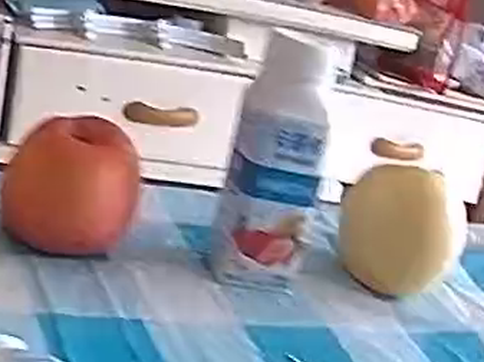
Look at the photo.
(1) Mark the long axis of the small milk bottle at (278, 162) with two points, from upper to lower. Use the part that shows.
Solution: (302, 36) and (247, 287)
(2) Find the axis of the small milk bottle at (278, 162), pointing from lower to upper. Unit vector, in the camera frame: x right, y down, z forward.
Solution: x=0.23, y=-0.95, z=-0.22
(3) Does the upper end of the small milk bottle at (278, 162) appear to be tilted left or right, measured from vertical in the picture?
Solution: Right.
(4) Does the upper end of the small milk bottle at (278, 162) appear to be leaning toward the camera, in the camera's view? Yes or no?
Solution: Yes.
